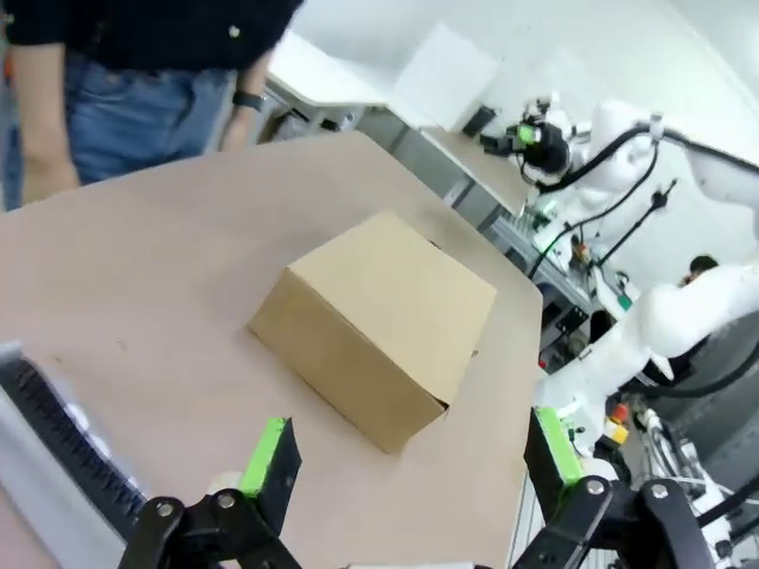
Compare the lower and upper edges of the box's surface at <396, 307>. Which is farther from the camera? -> The upper edge.
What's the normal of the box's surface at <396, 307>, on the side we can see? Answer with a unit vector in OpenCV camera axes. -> (0.54, -0.66, -0.52)
